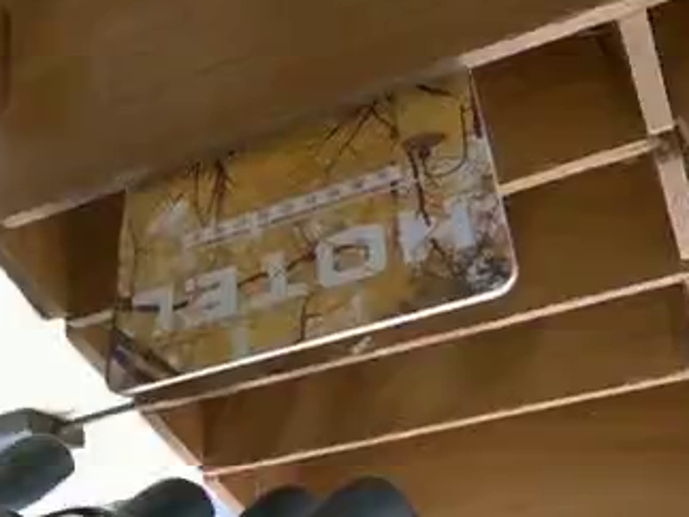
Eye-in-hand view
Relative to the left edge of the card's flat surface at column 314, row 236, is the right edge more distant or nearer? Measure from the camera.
Nearer.
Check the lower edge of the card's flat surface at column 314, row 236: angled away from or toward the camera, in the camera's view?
Toward.
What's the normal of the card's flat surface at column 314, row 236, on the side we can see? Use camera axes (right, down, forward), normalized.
(-0.36, -0.58, -0.73)
